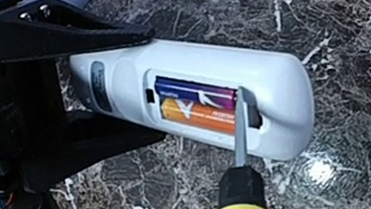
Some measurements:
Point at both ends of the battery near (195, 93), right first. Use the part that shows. (235, 100) and (154, 86)
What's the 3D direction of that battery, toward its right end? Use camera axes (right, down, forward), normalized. x=0.77, y=0.15, z=-0.62
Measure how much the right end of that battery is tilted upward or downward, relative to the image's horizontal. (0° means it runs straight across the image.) Down by 10°
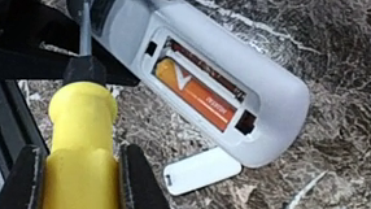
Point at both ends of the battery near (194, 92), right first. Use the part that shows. (230, 123) and (158, 62)
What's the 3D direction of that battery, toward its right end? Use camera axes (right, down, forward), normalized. x=0.71, y=0.63, z=-0.32
